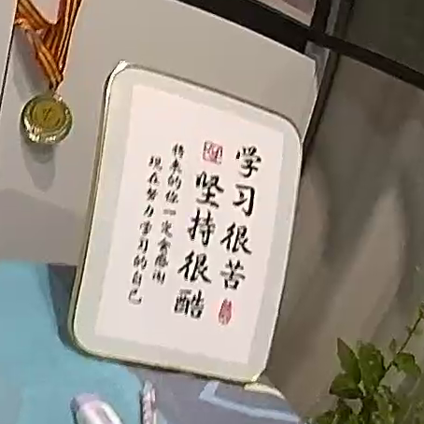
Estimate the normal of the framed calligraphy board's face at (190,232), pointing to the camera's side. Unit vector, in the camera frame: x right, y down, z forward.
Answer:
x=0.47, y=-0.04, z=-0.88
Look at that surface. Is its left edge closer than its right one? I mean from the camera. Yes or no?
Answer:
yes
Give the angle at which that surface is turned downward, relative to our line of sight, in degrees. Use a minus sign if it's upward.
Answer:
-1
